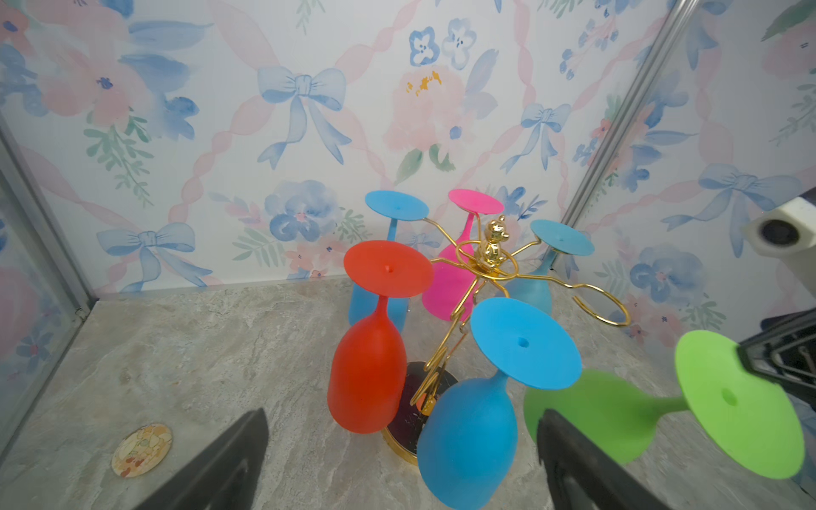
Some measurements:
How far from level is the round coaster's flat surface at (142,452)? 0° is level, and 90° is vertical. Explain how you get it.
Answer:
Normal (right, down, forward): x=0.20, y=-0.80, z=-0.57
Up: x=0.19, y=-0.82, z=-0.54
Result: 2°
